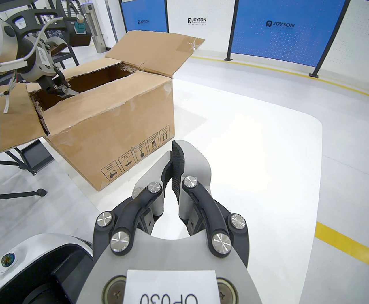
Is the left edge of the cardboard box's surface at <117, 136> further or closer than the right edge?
closer
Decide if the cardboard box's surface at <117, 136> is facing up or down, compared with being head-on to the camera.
down
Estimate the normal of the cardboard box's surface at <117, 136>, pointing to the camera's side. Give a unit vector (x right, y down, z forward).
[0.72, 0.54, -0.44]
